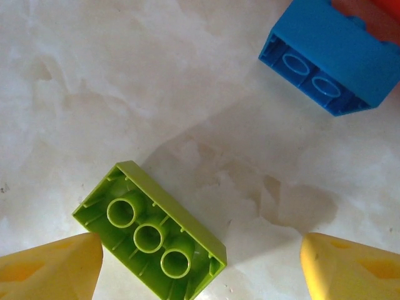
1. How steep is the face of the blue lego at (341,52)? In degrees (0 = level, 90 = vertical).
2 degrees.
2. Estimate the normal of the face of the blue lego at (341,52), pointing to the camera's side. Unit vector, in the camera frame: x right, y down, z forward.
(-0.09, 0.05, -0.99)
